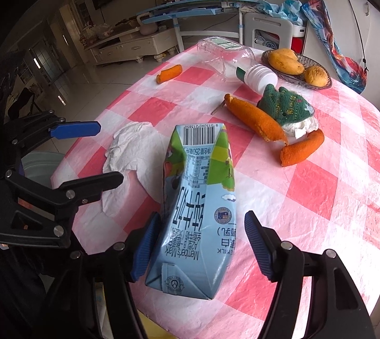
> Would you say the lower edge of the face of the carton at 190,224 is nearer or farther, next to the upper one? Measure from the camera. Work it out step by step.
Normal (right, down, forward): x=-0.08, y=-0.54, z=-0.84
Result: Nearer.
